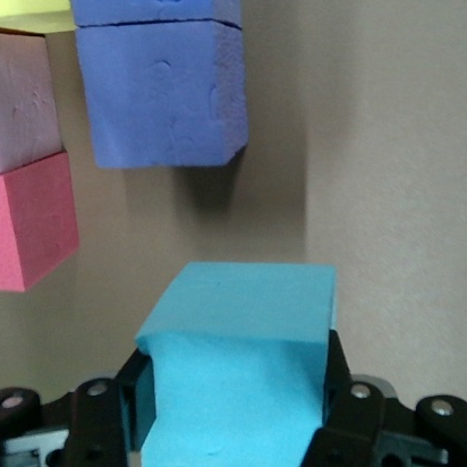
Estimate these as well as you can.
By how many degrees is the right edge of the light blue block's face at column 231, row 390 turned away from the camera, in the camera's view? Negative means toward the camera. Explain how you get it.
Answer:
Normal (right, down, forward): x=-0.20, y=0.30, z=-0.93
Result: -14
